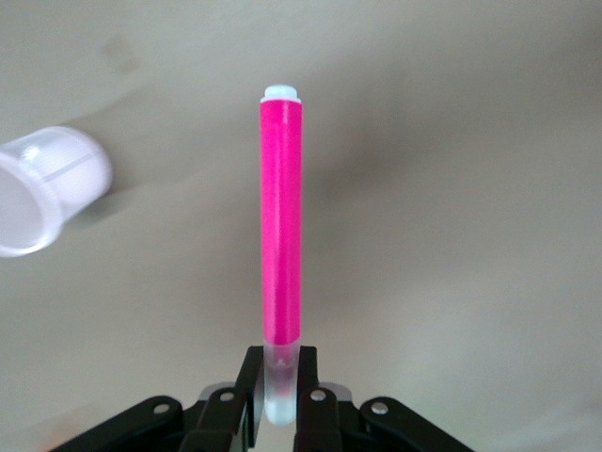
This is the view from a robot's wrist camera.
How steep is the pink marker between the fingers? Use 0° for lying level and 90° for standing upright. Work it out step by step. Ends: upper (x=281, y=85); lower (x=281, y=424)
Axis, lower to upper (right, down, forward): (0.02, -0.95, -0.31)
Up: (0.00, 0.46, -0.89)
Result: 9 deg.
